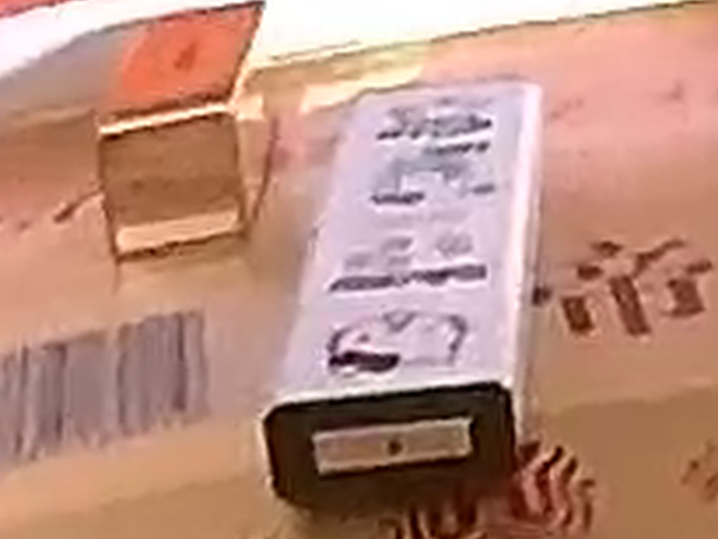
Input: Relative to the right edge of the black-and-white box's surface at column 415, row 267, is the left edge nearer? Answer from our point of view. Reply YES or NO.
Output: NO
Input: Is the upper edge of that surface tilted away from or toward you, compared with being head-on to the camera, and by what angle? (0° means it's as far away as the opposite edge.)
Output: Away by 62 degrees.
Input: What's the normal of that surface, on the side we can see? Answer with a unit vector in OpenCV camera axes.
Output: (-0.14, -0.88, -0.46)
